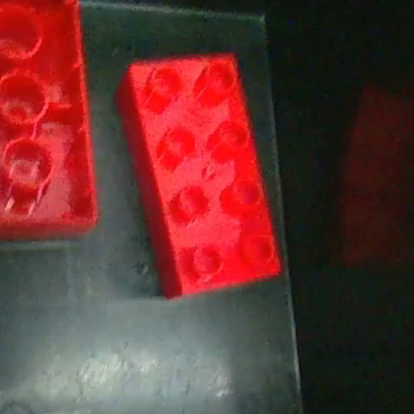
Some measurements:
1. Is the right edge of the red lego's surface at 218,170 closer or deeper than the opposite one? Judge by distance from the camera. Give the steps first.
Normal (right, down, forward): x=0.27, y=-0.24, z=-0.93
Result: deeper
